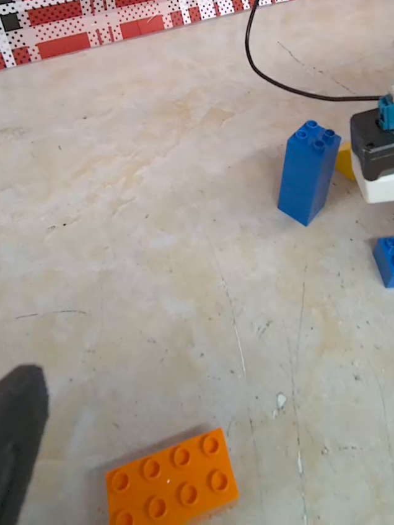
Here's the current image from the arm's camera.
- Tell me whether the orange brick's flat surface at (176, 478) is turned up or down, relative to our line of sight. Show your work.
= Normal (right, down, forward): x=-0.04, y=-0.56, z=-0.83
Result: up
